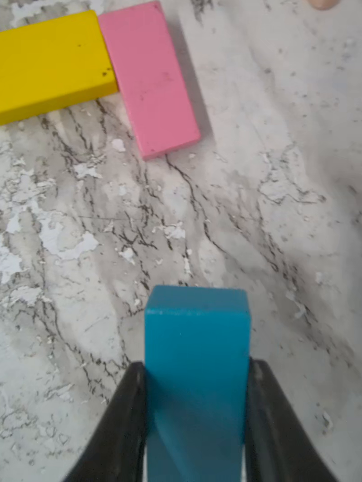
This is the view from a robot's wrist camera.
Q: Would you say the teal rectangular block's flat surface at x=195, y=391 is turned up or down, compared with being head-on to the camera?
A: Down.
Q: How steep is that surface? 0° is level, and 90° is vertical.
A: 13 degrees.
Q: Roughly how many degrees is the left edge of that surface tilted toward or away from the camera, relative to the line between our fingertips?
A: 1 degree away from the camera.
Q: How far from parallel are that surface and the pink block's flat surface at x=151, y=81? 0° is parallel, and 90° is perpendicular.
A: 13 degrees.
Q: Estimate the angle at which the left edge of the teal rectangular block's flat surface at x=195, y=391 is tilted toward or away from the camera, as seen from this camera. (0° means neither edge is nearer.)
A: 1 degree away from the camera.
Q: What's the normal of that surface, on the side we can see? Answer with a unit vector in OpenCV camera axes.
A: [-0.05, 0.23, -0.97]
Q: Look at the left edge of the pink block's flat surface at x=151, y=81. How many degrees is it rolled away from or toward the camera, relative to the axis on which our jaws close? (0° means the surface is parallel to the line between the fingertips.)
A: 10 degrees toward the camera.
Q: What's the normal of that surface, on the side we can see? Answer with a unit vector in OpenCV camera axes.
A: [0.14, 0.11, -0.98]
